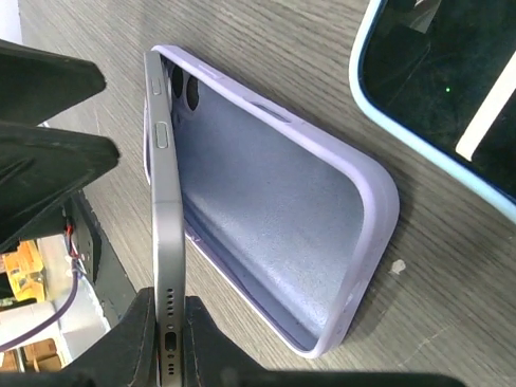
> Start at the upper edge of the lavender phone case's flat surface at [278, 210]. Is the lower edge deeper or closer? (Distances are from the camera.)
deeper
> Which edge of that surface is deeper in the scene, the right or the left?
the left edge
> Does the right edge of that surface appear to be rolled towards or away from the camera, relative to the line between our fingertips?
towards the camera
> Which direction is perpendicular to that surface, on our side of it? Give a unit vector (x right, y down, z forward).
x=-0.79, y=0.15, z=-0.59
